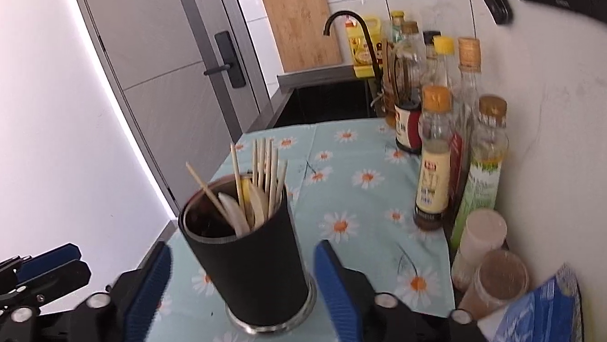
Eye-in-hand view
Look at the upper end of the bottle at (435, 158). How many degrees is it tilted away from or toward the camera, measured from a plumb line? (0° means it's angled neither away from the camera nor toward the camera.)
5° away
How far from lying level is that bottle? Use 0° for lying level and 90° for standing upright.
85°
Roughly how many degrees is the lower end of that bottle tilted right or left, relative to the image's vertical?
3° left
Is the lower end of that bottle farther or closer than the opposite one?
farther
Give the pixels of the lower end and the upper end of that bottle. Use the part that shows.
(427, 230) and (434, 85)
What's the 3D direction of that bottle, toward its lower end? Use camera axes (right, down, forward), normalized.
x=0.16, y=0.88, z=0.46
